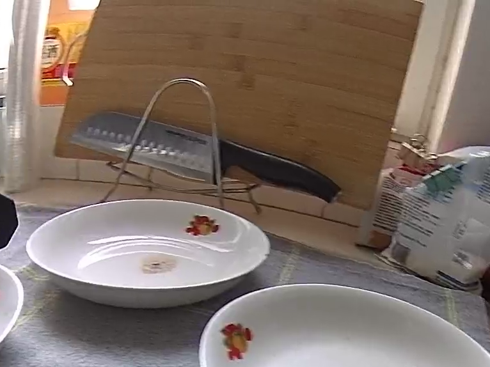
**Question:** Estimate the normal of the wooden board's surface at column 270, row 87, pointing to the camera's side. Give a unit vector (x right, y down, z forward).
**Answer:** x=-0.20, y=-0.13, z=-0.97

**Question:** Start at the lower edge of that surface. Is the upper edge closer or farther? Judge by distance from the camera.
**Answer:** Farther

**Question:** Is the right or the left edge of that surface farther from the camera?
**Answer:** The left edge

